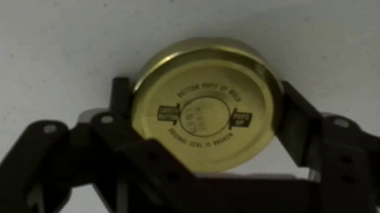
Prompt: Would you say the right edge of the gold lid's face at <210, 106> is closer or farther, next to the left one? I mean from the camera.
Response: Farther.

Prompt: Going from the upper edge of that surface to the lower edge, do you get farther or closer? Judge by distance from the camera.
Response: Farther.

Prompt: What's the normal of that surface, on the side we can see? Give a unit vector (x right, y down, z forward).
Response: [0.11, 0.55, -0.83]

